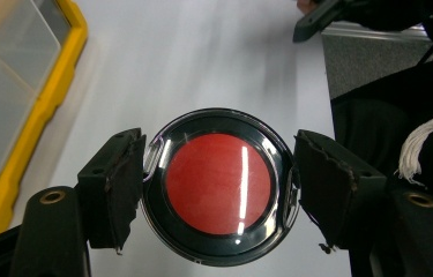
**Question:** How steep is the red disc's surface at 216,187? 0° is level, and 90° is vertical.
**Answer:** 12 deg

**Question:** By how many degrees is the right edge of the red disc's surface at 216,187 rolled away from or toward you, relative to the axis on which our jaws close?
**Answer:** away from me by 1 deg

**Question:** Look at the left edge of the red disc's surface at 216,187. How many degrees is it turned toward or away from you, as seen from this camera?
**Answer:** toward me by 6 deg

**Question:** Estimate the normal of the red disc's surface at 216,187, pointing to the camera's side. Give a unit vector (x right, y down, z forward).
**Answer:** [0.11, -0.24, -0.96]

